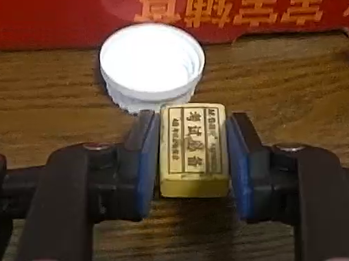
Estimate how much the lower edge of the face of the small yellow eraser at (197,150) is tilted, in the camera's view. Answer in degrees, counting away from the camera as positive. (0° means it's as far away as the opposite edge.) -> -38
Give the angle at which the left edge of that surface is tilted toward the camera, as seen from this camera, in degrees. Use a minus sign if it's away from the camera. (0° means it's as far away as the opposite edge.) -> -4
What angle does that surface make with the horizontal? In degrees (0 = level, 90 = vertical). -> 7 degrees
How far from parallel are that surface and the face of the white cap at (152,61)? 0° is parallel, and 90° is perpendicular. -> 10 degrees
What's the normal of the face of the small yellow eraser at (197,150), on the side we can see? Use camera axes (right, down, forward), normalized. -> (-0.08, -0.65, -0.75)
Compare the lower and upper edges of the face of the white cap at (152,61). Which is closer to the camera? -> Lower
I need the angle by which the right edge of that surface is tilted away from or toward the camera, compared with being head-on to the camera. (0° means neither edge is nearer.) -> Away by 3 degrees
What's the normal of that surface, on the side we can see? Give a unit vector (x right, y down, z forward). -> (0.06, -0.59, -0.80)
